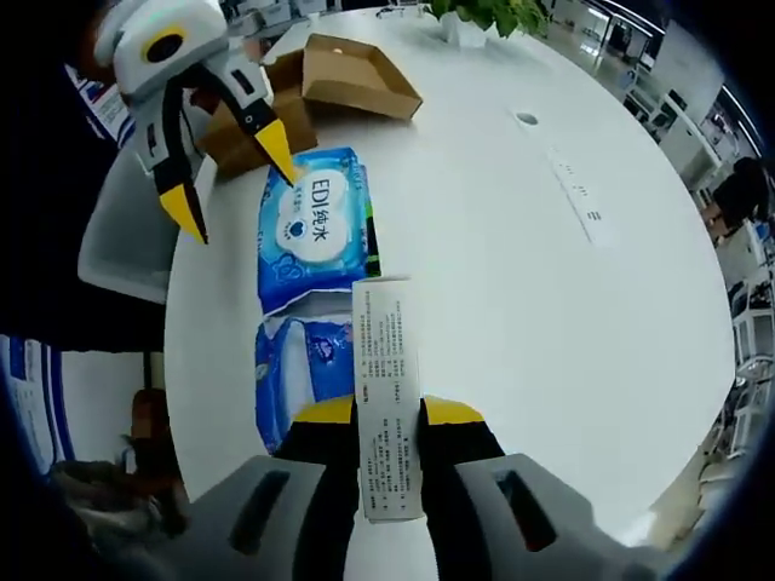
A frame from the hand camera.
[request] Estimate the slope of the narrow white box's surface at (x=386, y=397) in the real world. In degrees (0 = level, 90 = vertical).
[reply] 1°
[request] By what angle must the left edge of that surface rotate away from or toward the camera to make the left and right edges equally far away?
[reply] turn it 4° toward the camera
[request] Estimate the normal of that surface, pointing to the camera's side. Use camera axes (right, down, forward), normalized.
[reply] (-0.06, -0.32, -0.95)
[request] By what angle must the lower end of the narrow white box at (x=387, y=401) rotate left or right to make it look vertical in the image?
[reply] turn it 3° left
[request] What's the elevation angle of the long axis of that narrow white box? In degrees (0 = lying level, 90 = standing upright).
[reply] 0°
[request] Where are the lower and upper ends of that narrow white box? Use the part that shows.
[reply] (x=393, y=520) and (x=382, y=278)
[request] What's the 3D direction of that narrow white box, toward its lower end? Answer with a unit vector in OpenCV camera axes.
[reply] (0.04, 0.95, -0.32)
